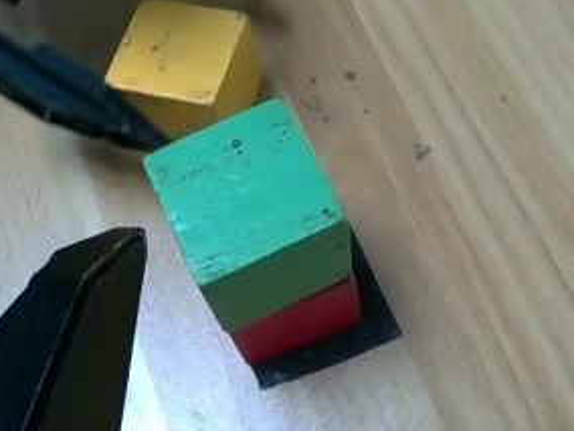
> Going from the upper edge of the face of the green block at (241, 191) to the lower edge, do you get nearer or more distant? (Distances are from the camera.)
Nearer.
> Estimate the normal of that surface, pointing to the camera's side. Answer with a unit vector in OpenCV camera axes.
(-0.12, -0.46, -0.88)
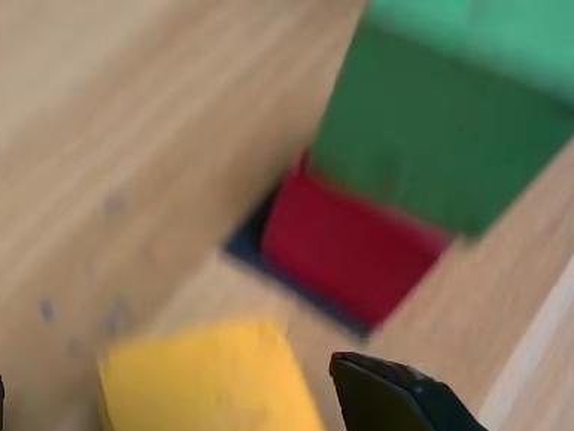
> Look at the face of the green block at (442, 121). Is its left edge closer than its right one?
No.
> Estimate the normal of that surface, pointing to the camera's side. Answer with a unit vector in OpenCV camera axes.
(-0.44, 0.63, -0.64)
